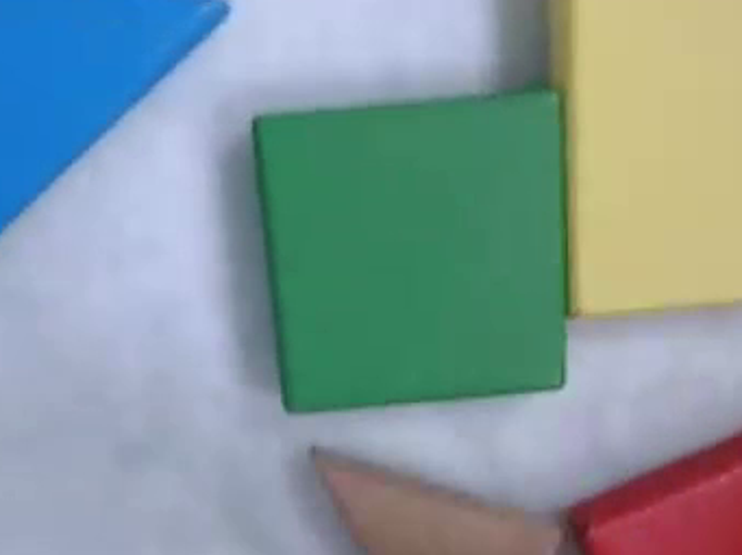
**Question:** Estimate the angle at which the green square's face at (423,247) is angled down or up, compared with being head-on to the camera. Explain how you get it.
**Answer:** Normal (right, down, forward): (0.07, 0.08, -0.99)
Result: 3° down.

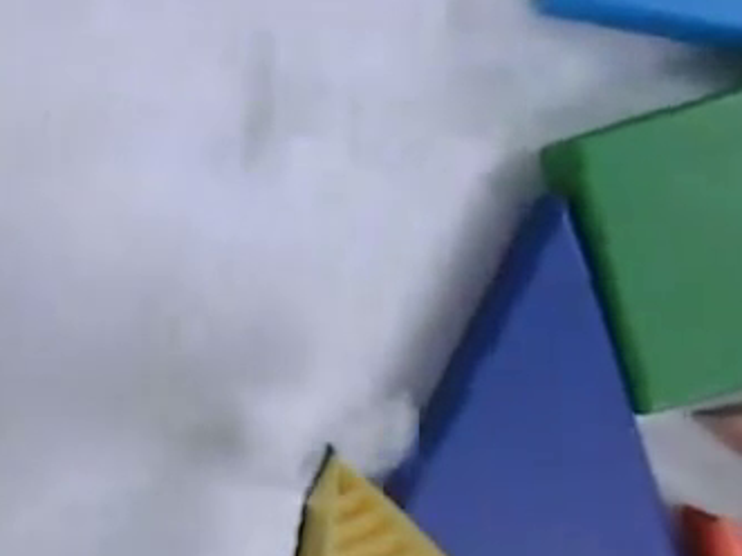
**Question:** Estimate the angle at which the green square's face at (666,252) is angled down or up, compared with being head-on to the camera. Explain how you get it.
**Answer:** Normal (right, down, forward): (0.23, -0.01, -0.97)
Result: 2° up.

